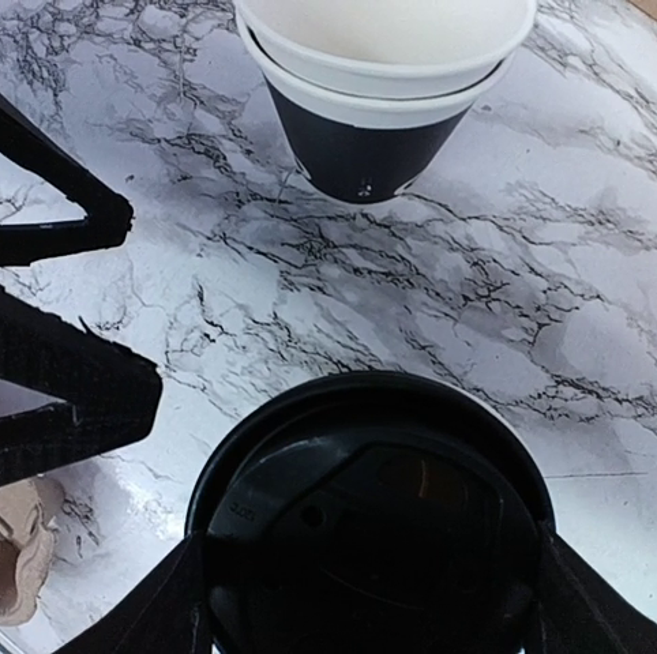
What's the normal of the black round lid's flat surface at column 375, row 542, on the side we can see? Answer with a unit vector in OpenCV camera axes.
[-0.12, -0.11, -0.99]
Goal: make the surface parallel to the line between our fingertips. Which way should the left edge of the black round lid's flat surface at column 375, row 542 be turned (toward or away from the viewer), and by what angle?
Turn it toward the viewer by 3°.
